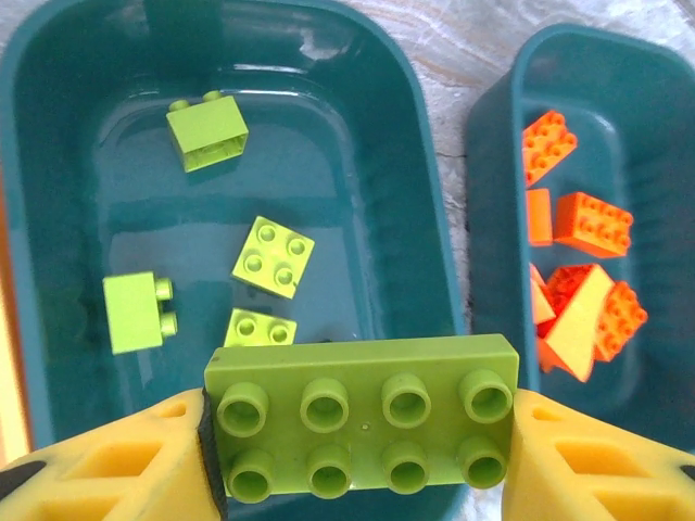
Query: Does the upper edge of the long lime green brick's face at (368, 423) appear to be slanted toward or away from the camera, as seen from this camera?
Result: Toward
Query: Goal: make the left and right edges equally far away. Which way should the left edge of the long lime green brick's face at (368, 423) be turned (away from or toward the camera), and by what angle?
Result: Turn it 4 deg away from the camera
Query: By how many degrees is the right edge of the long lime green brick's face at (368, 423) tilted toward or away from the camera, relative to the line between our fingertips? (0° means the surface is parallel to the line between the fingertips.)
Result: 2 deg away
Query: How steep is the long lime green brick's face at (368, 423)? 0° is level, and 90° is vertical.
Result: 27 deg
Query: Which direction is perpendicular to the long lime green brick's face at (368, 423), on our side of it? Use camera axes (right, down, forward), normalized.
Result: x=0.01, y=0.24, z=-0.97
